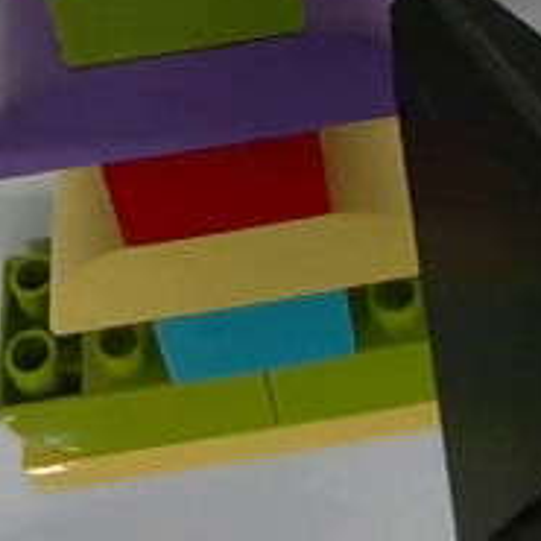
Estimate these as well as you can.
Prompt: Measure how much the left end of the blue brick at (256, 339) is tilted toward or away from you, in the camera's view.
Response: Away by 6°.

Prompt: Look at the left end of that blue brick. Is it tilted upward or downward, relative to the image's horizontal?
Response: Down.

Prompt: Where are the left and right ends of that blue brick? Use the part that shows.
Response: (161, 357) and (351, 320)

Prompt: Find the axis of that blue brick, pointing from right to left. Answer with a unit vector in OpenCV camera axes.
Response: x=-0.98, y=0.20, z=0.08

